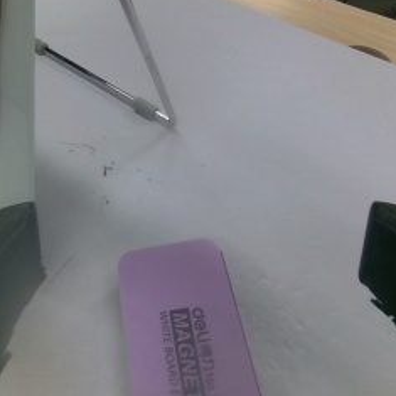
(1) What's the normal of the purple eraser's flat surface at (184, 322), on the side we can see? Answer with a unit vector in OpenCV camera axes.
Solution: (0.02, -0.55, -0.83)
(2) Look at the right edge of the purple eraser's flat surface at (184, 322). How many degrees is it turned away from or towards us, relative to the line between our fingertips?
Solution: 3° towards
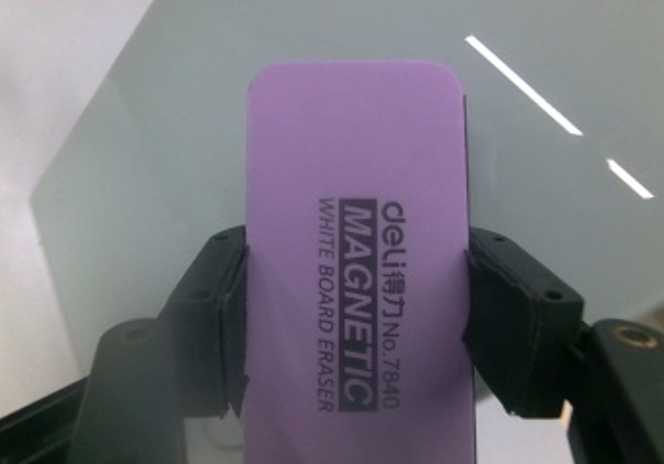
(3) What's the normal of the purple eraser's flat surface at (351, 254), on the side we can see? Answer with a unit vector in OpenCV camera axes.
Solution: (-0.02, -0.10, -1.00)
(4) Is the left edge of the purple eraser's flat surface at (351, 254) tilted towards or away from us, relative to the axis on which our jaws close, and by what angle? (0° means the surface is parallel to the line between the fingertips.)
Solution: 4° away
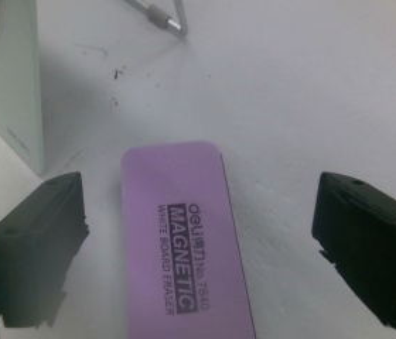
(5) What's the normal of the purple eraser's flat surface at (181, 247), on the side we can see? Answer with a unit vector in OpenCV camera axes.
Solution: (0.06, -0.41, -0.91)
